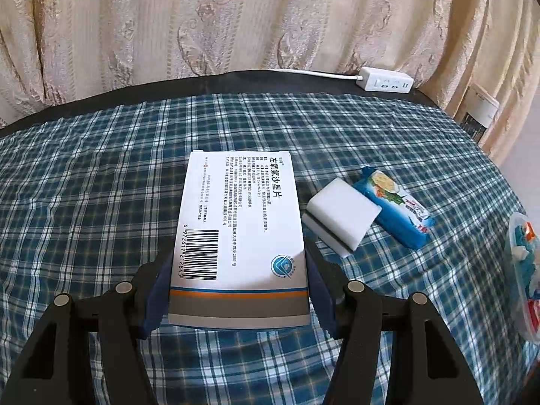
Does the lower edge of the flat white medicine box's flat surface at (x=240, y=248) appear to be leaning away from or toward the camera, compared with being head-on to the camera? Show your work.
Normal (right, down, forward): [0.09, -0.49, -0.87]
Result: Toward the camera
